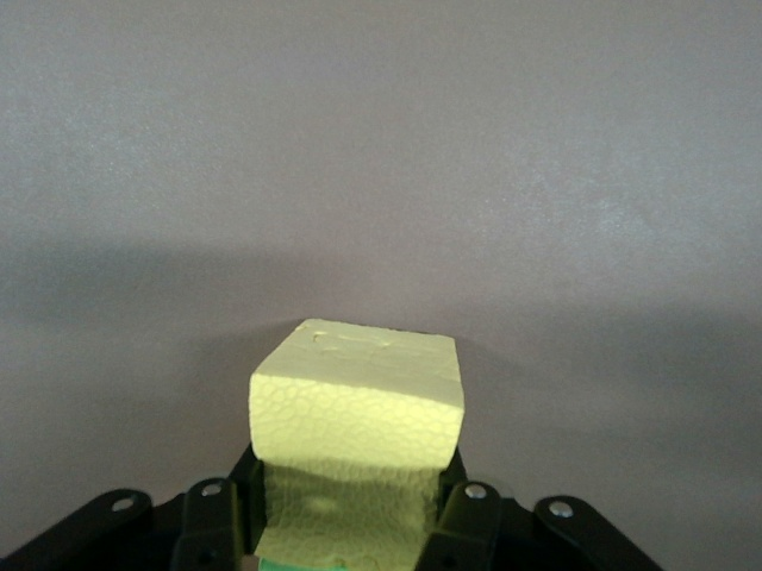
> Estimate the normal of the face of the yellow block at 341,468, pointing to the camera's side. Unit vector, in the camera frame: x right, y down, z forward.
(-0.07, 0.18, -0.98)
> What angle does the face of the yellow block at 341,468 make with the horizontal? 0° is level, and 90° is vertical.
7°
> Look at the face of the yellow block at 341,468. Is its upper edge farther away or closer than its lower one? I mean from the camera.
closer
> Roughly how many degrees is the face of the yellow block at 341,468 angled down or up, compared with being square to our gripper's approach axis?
6° down
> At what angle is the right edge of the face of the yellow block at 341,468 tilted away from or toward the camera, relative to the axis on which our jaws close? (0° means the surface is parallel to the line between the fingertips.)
4° toward
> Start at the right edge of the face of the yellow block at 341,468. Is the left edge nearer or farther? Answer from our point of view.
farther
